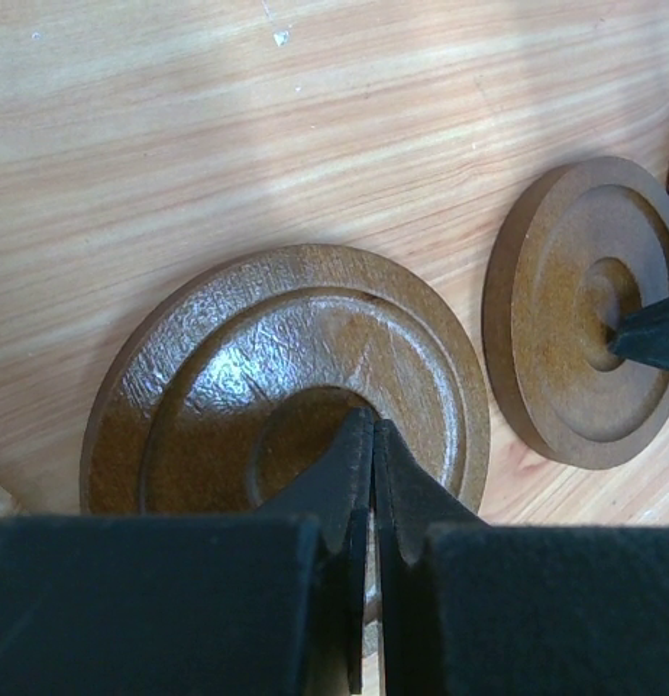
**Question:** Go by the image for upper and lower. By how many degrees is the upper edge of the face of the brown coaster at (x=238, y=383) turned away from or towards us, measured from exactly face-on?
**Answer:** towards by 12°

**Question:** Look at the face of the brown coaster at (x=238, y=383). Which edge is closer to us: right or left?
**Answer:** left

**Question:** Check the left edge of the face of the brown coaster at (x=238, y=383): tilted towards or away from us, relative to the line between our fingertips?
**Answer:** towards

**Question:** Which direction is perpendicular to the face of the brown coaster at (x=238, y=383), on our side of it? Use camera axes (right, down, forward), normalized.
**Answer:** (0.52, 0.14, -0.85)

